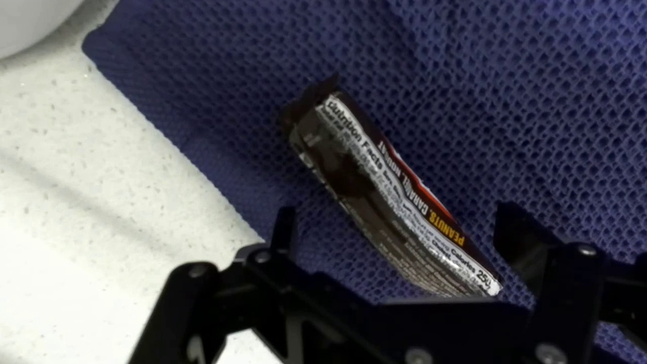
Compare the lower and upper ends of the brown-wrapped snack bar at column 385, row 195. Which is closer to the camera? the upper end
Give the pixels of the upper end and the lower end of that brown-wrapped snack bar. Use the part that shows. column 299, row 94 and column 480, row 306
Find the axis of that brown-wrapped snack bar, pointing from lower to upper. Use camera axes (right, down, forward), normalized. x=-0.65, y=-0.72, z=-0.23
